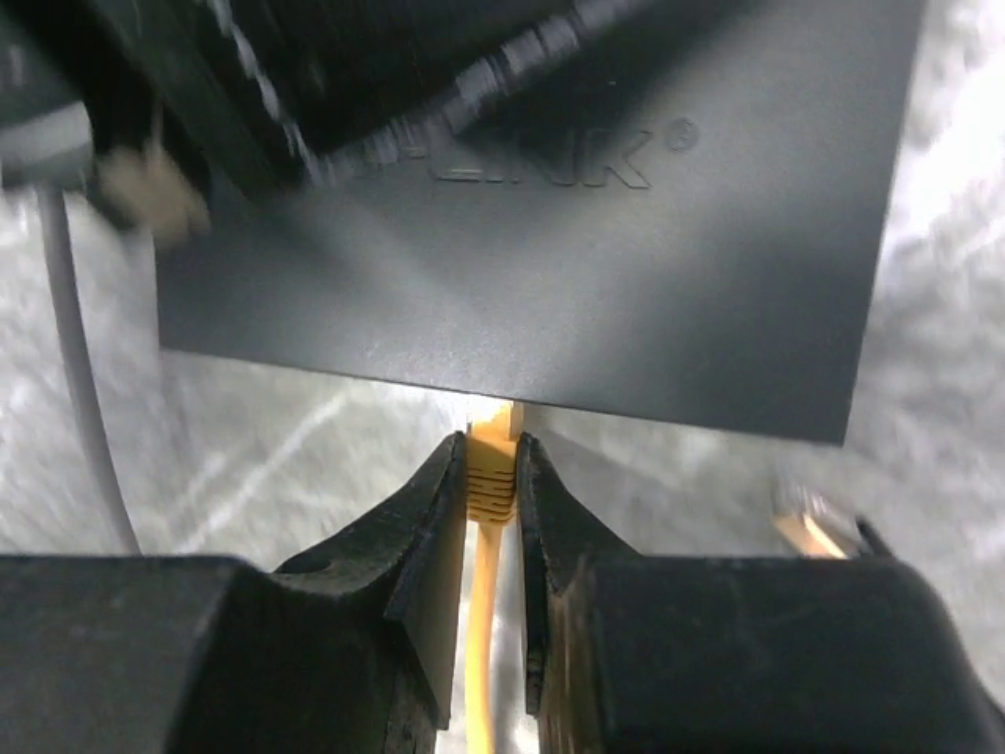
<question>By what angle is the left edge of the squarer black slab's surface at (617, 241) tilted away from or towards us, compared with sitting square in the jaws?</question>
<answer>away from us by 9°</answer>
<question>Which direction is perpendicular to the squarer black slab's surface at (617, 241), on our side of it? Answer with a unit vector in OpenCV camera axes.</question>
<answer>[-0.19, 0.18, -0.97]</answer>
